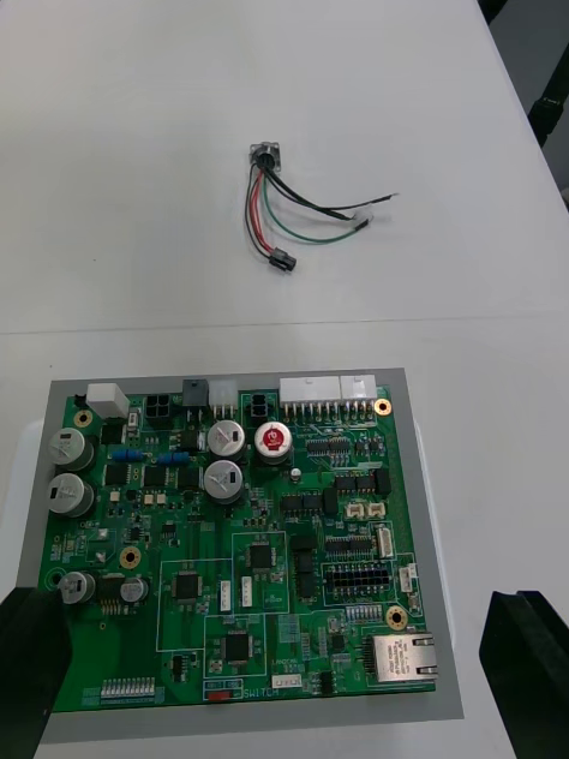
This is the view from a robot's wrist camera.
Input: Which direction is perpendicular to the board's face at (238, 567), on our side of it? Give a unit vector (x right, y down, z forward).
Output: [0.01, -0.41, -0.91]
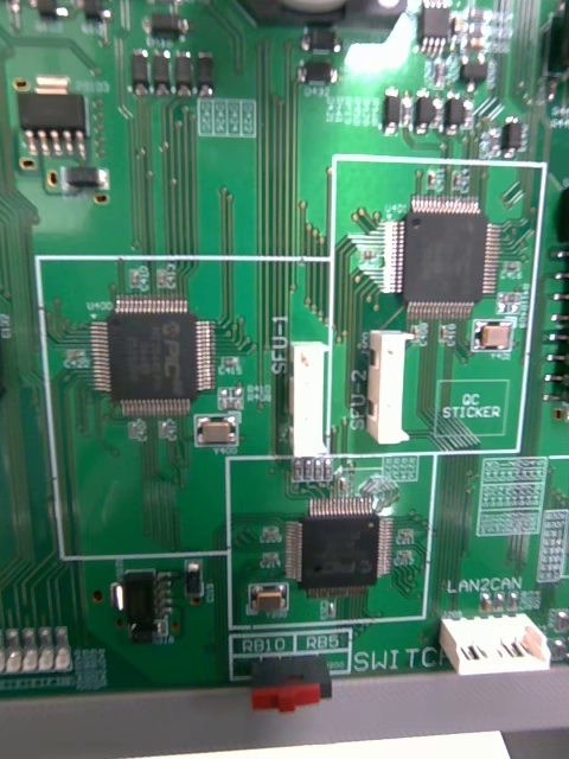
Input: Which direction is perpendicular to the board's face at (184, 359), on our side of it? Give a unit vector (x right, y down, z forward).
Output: [0.10, 0.17, -0.98]
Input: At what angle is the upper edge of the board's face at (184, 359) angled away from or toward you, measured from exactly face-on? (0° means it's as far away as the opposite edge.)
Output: 7° toward
